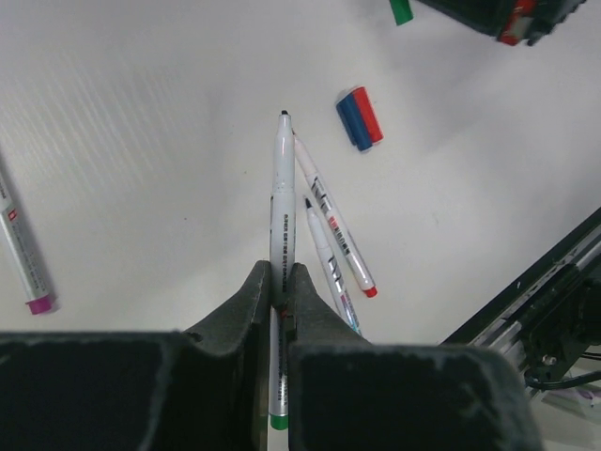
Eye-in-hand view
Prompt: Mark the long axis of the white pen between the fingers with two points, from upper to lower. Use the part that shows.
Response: (286, 111) and (273, 429)

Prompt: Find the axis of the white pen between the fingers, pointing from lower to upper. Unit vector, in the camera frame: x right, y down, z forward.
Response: x=0.04, y=-1.00, z=0.05

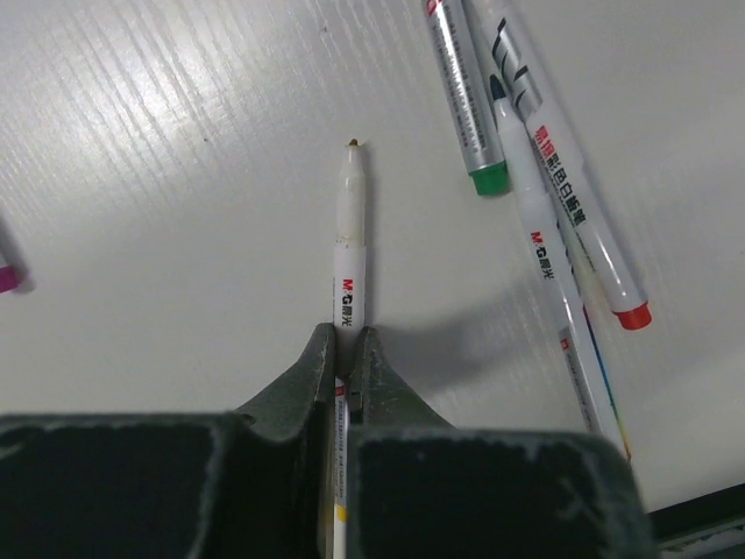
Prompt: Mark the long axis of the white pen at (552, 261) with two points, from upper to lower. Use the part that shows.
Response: (493, 75) and (613, 459)

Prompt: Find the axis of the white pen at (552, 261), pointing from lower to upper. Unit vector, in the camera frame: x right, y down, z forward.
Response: x=-0.38, y=-0.90, z=-0.23

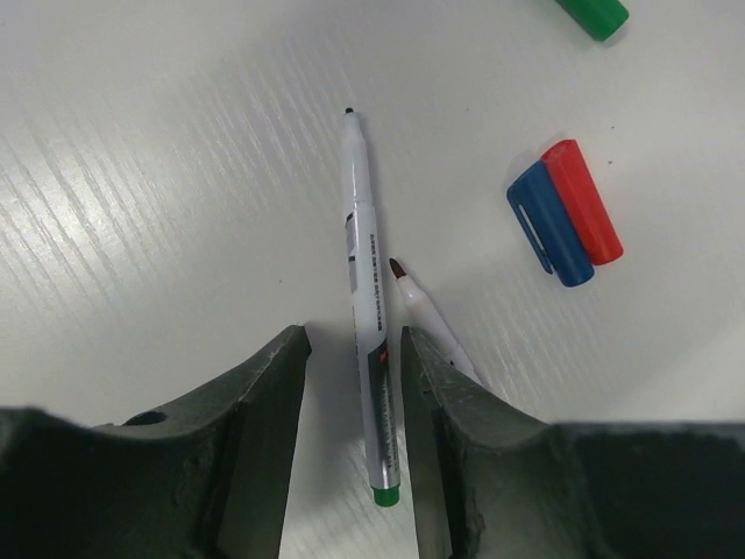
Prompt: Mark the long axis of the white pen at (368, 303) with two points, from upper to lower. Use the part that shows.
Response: (351, 108) and (385, 506)

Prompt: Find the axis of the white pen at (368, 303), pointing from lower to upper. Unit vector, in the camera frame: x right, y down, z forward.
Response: x=-0.08, y=-0.99, z=-0.07

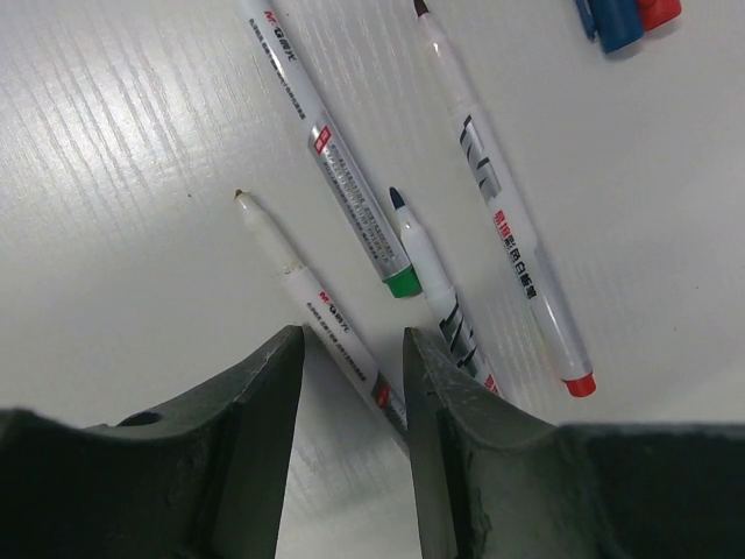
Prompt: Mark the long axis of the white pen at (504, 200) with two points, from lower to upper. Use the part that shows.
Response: (589, 395) and (415, 0)

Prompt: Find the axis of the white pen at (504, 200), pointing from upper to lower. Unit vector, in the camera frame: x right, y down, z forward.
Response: x=0.44, y=0.89, z=0.12

